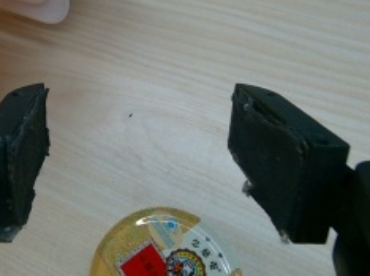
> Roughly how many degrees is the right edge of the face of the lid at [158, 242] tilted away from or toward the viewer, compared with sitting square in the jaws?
4 degrees toward
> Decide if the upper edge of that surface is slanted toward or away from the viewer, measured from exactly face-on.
away
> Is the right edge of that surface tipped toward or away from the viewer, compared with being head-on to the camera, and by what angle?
4 degrees away
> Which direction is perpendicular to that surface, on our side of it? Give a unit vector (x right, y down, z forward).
(0.12, -0.43, -0.89)
